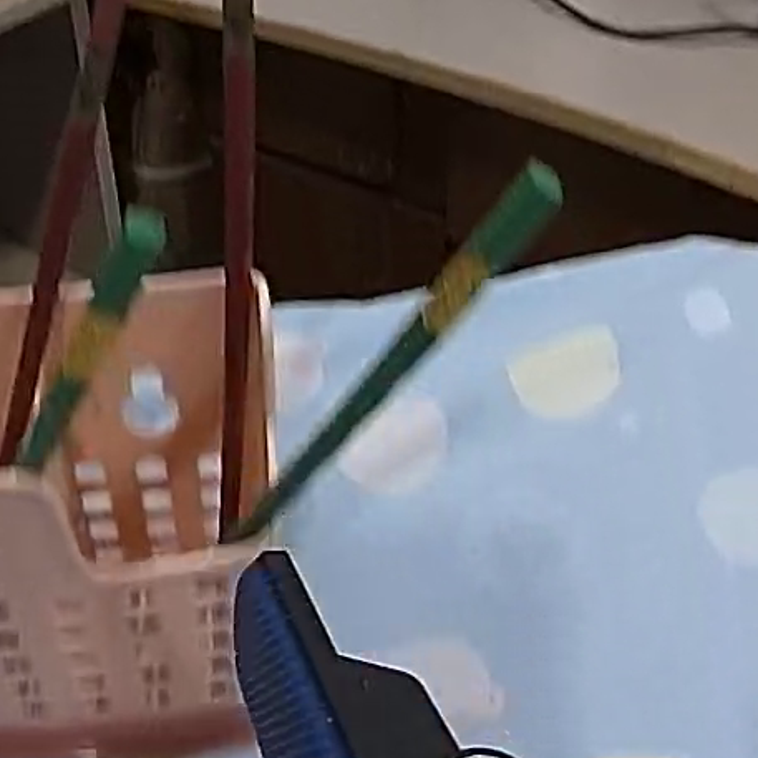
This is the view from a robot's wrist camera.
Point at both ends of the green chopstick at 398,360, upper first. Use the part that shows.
552,170 and 234,544

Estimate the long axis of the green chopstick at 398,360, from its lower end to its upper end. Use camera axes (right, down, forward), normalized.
(0.52, -0.59, -0.61)

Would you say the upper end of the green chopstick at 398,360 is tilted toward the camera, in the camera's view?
yes

